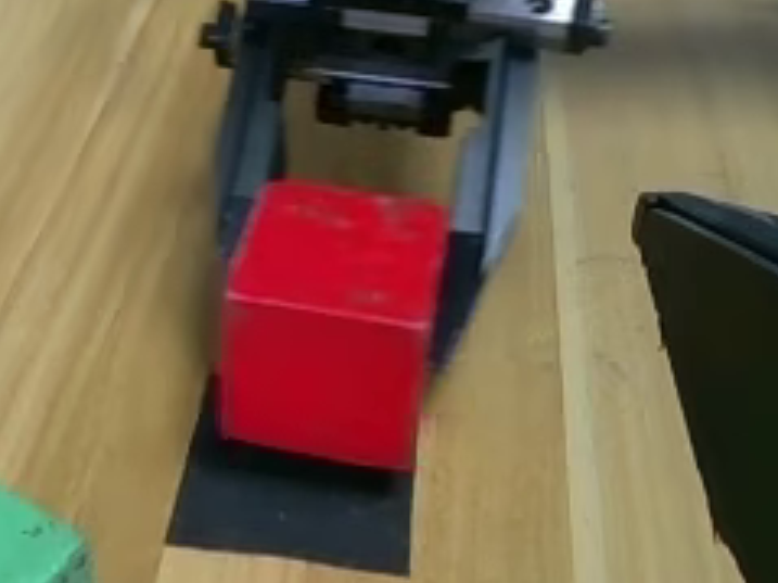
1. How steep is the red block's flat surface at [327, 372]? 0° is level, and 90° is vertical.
89 deg.
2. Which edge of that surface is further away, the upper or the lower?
The lower edge.
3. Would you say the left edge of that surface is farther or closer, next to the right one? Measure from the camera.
Farther.
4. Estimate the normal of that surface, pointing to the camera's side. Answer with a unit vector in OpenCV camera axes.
(-0.12, 0.59, -0.80)
